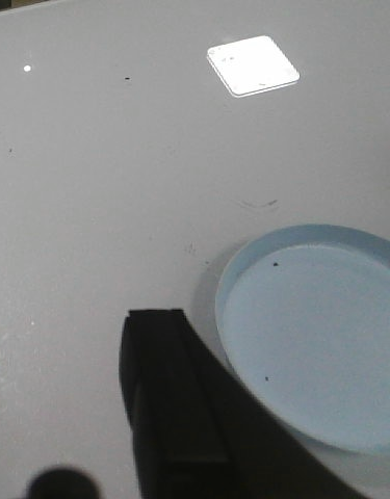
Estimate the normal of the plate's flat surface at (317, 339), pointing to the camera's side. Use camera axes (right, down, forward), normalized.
x=0.14, y=-0.55, z=-0.83
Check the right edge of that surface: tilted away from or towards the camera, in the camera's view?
Away
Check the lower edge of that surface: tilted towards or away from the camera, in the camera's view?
Towards
